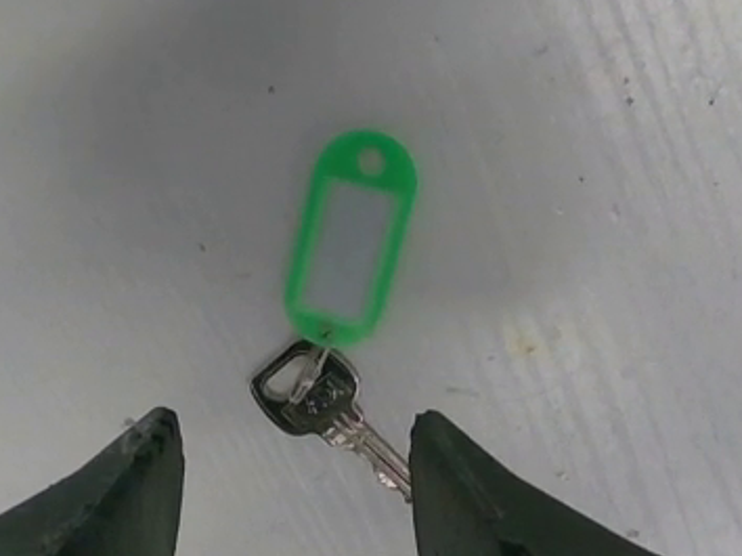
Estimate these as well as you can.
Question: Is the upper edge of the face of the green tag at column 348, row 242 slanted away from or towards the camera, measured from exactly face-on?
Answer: towards the camera

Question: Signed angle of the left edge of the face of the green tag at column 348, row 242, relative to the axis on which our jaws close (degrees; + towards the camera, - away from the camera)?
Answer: -11

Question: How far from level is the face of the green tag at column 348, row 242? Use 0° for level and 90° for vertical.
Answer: 0 degrees

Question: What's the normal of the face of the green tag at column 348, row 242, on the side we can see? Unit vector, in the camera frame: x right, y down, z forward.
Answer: (-0.11, 0.34, -0.93)

